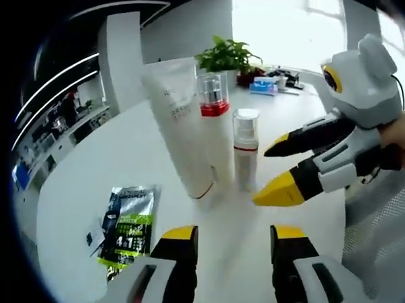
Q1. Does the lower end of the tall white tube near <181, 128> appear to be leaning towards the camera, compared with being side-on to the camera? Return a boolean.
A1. False

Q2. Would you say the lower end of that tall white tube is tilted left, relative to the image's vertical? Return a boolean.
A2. False

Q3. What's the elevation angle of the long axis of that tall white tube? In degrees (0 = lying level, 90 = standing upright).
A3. 88°

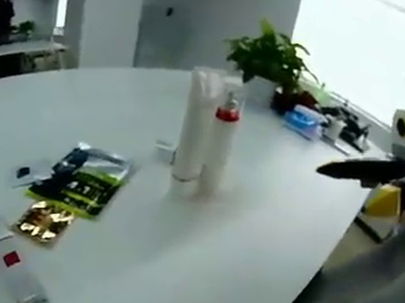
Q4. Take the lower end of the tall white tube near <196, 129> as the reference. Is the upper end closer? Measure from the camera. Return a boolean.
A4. True

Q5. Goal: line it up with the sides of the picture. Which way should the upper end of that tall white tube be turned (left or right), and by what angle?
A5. Turn it 14° left

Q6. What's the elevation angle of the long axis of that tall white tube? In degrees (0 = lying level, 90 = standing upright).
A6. 88°

